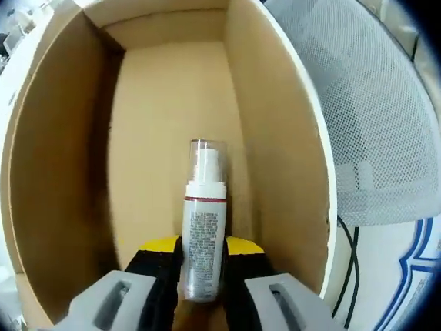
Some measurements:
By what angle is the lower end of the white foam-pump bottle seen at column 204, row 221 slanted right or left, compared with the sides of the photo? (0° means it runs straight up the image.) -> 4 deg left
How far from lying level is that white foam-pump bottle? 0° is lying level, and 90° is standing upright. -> 5 deg
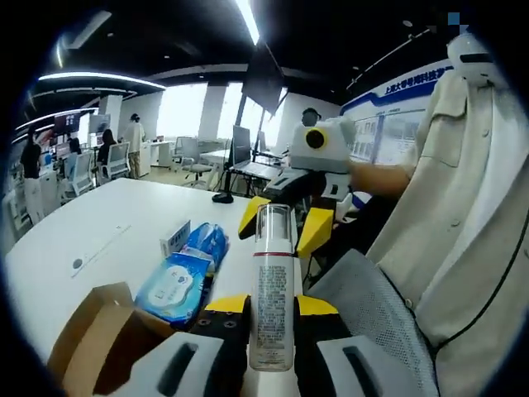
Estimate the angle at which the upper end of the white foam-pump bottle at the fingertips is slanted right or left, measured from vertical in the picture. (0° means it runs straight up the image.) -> 2 deg right
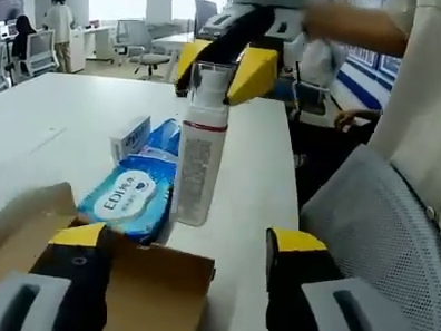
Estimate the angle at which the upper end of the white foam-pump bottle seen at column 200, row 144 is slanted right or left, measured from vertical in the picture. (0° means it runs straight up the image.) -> 10 deg right
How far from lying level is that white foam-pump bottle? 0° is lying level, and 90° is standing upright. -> 76 deg
